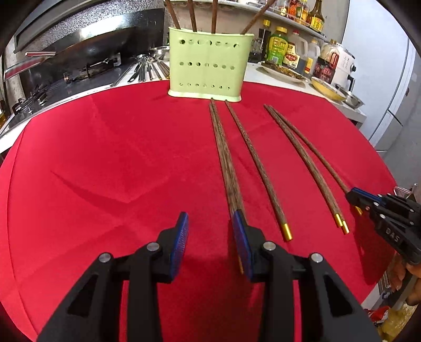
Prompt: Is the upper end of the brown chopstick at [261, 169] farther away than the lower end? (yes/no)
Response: yes

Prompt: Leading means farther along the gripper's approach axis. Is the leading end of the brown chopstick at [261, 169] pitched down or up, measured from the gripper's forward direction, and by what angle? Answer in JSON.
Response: {"direction": "up", "degrees": 38}

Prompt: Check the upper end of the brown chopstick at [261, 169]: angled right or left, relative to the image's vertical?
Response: left

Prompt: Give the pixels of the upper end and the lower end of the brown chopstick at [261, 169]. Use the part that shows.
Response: [225, 100] and [289, 241]

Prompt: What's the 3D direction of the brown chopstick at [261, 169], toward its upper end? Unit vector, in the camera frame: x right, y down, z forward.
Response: [-0.17, -0.76, 0.62]

